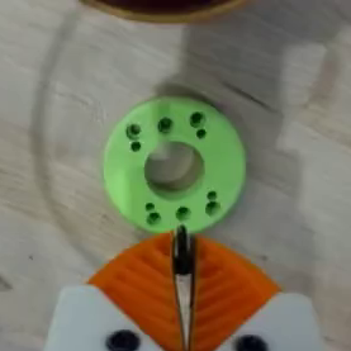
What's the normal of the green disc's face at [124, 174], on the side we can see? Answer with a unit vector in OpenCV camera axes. [0.03, 0.29, -0.96]
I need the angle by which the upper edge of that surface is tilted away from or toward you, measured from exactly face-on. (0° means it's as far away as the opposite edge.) toward by 17°
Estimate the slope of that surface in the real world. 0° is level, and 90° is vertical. 0°
